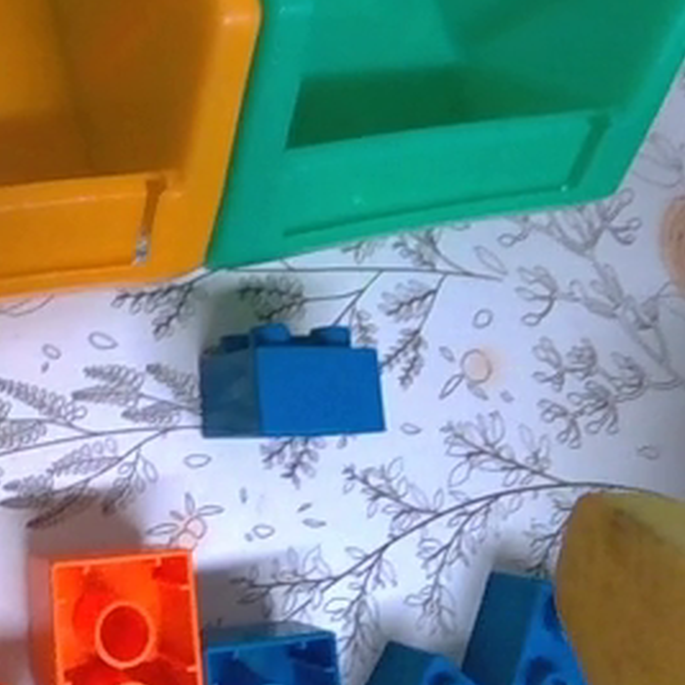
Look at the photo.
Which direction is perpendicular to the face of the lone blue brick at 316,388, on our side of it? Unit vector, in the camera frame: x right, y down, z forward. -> (0.52, -0.11, -0.85)
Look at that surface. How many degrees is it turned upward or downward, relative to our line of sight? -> 5° upward
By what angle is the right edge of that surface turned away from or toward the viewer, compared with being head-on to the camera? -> 30° away from the viewer
